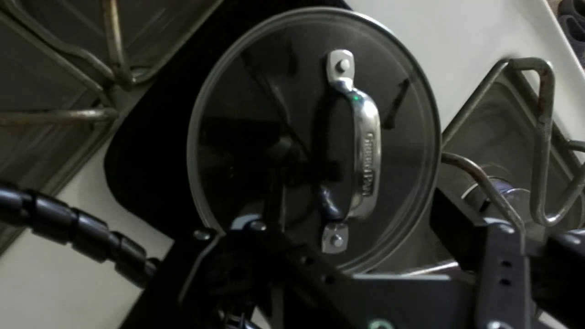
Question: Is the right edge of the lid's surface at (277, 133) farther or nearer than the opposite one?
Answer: farther

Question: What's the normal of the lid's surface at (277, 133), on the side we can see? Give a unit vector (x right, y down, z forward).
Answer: [0.27, 0.13, -0.95]

